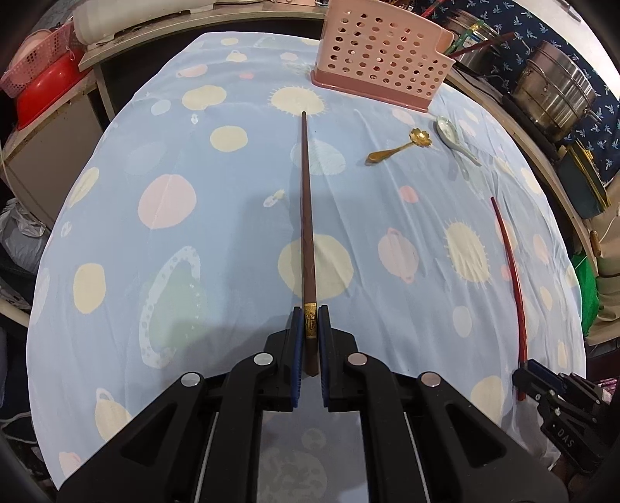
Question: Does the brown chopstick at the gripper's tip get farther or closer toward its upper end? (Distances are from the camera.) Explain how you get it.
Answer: Ends: upper <303, 111>; lower <312, 376>
Axis, lower to upper (right, down, forward): [-0.04, -0.87, 0.49]
Result: farther

